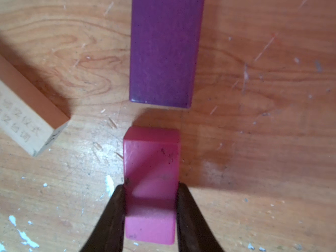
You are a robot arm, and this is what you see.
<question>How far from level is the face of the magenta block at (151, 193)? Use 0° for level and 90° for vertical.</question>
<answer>3 degrees</answer>
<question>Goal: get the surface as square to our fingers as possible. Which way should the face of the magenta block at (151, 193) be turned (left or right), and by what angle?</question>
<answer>turn it right by 7 degrees</answer>
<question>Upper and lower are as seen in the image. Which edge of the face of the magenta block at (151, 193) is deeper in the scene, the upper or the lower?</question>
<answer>lower</answer>
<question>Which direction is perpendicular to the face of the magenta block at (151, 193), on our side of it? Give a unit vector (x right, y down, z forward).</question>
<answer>(-0.04, 0.36, -0.93)</answer>
